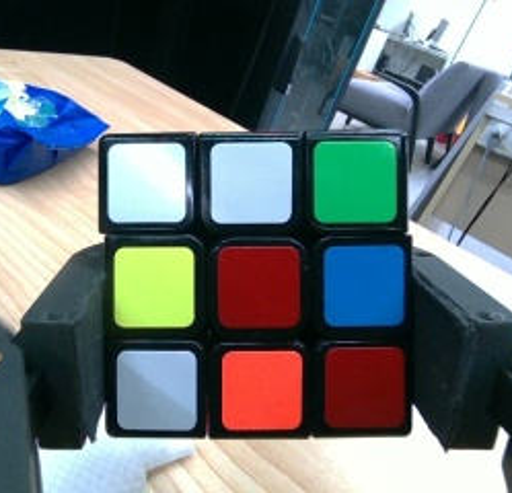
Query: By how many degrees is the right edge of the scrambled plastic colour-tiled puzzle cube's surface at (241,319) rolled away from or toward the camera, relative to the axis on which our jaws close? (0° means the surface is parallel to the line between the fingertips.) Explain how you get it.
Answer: Normal (right, down, forward): (0.05, -0.01, -1.00)
Line between the fingertips: (0.99, 0.01, 0.10)
Result: toward the camera by 3°
